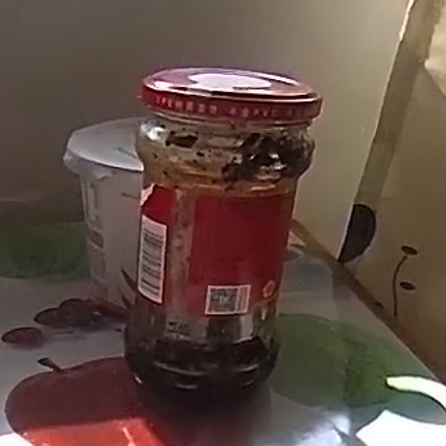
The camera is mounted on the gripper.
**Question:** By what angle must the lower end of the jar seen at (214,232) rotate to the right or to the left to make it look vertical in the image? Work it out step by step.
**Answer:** Ends: lower (195,398); upper (236,70)
Result: Turn it to the right by 7 deg

